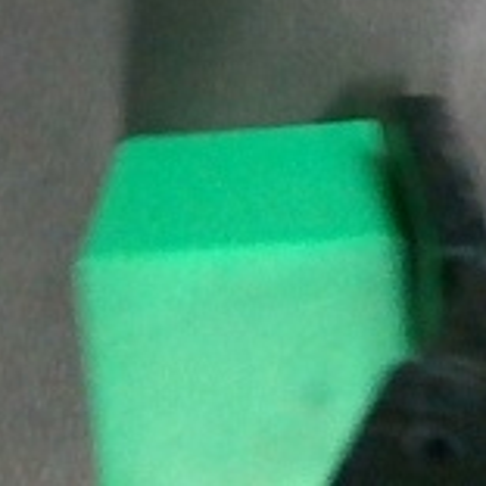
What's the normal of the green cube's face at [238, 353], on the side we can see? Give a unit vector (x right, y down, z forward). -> x=0.01, y=0.36, z=-0.93
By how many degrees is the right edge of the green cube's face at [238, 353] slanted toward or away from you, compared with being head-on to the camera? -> 0 deg
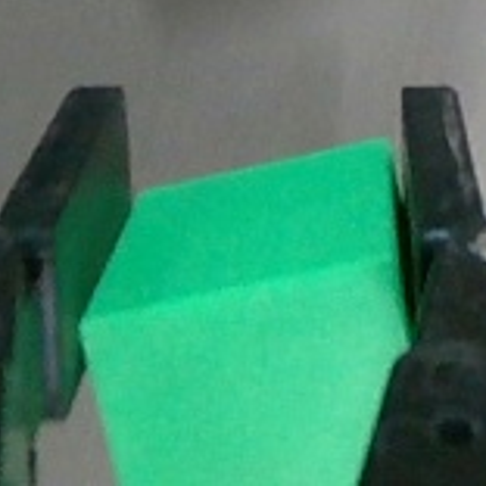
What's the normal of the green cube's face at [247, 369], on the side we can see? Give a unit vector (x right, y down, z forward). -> x=-0.03, y=0.49, z=-0.87
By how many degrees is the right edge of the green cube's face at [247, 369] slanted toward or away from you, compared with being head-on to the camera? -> 1 deg toward me
